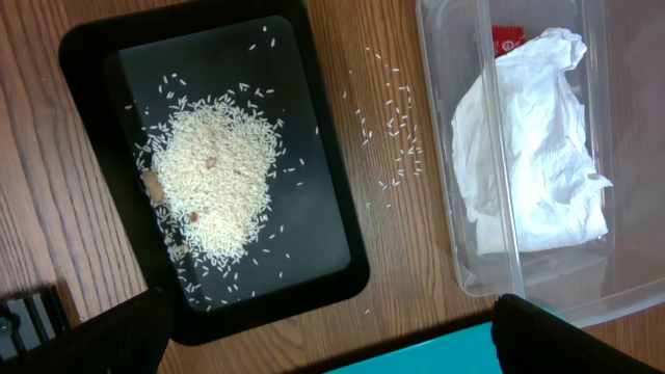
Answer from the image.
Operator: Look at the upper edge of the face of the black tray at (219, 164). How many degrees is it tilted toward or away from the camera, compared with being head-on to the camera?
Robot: Toward by 5 degrees
